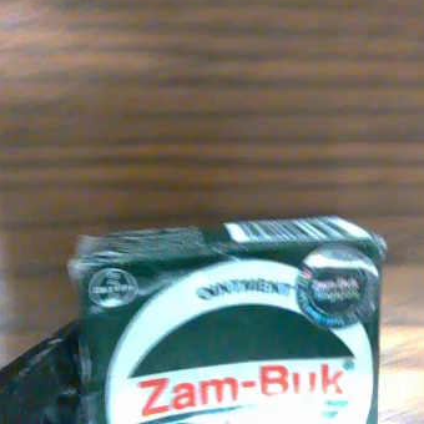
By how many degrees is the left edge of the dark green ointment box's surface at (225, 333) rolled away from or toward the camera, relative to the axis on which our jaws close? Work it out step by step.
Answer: Normal (right, down, forward): x=0.00, y=0.04, z=-1.00
Line between the fingertips: x=0.99, y=0.01, z=-0.11
Result: Toward the camera by 6 degrees.
